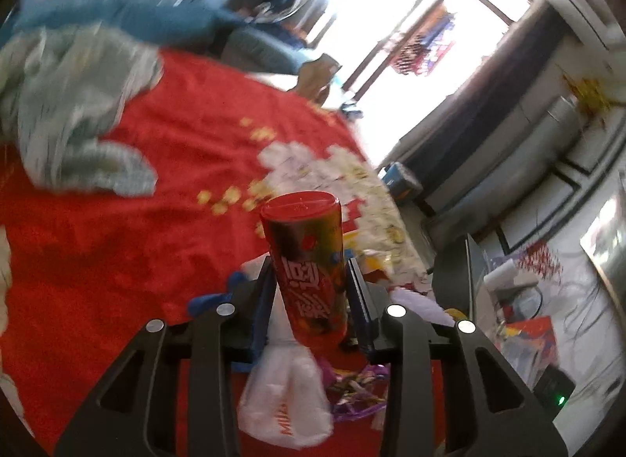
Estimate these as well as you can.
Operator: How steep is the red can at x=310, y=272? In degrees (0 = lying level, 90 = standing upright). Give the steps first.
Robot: Ends: lower x=322, y=351; upper x=300, y=192
Axis, upper to lower (right, down, forward): x=0.11, y=0.93, z=0.35
Up: x=0.55, y=-0.54, z=-0.64
Result: 42°.
